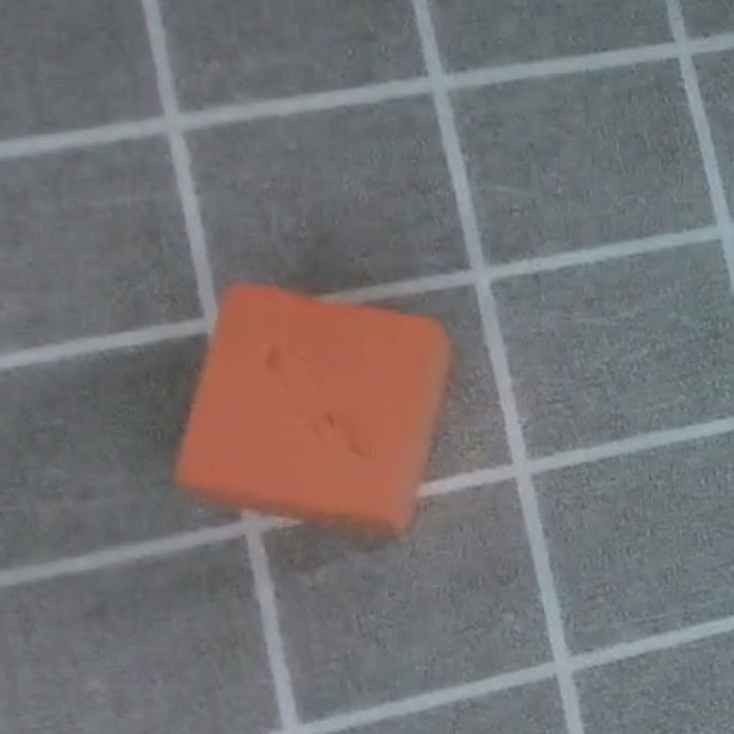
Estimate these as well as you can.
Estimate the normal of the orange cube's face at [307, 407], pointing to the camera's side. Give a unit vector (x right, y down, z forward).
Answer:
x=-0.07, y=-0.18, z=-0.98
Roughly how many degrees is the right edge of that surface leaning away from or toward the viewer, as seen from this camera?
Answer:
6 deg toward
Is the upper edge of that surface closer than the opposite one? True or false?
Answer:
false
